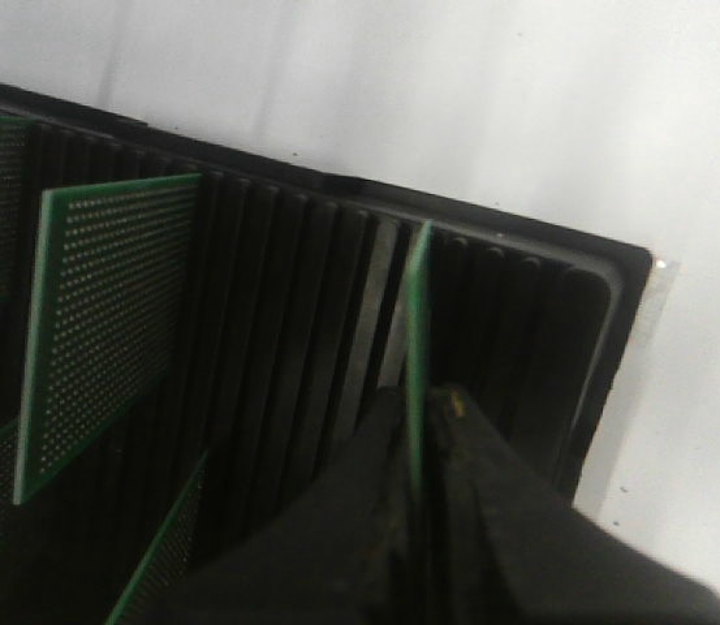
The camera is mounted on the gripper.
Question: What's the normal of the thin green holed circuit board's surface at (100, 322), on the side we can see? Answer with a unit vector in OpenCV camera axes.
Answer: x=0.98, y=0.20, z=-0.05

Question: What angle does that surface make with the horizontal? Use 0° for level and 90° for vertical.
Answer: 70°

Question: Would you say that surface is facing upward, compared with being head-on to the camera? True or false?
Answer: False

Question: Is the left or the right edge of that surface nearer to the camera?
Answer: Left

